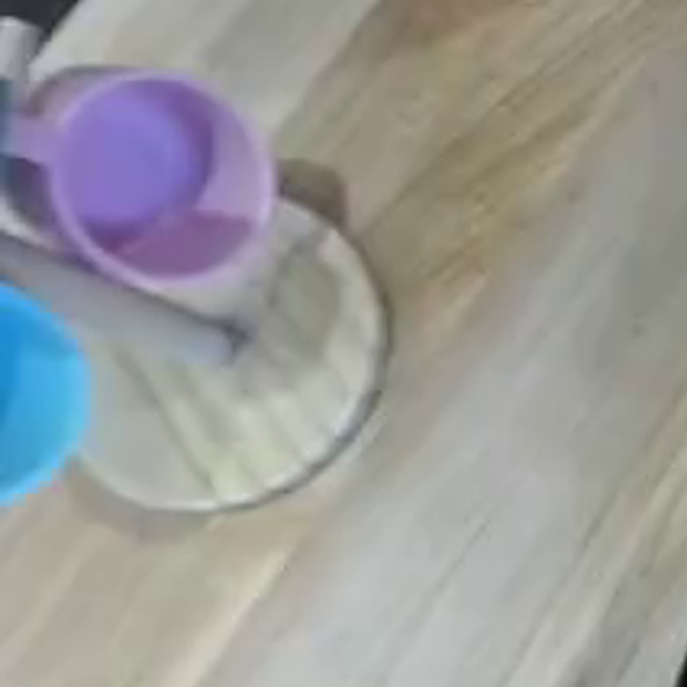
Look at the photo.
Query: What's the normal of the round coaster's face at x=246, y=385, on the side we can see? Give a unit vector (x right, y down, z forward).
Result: [-0.49, -0.26, -0.83]
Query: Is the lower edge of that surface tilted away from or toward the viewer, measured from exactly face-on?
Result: Toward.
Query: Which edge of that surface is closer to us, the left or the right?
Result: Right.
